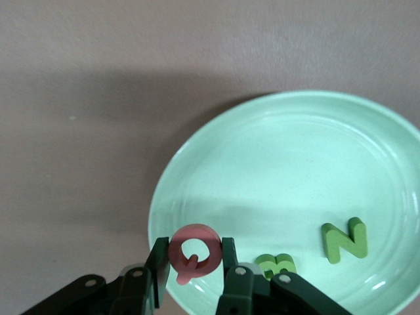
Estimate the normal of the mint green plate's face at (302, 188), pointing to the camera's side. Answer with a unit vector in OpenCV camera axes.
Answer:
x=-0.06, y=0.31, z=-0.95
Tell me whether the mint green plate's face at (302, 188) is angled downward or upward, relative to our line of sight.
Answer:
Down.
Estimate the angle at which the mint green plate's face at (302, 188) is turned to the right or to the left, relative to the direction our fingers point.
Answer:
Left by 4°.
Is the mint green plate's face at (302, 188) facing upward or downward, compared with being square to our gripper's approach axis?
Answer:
Down.
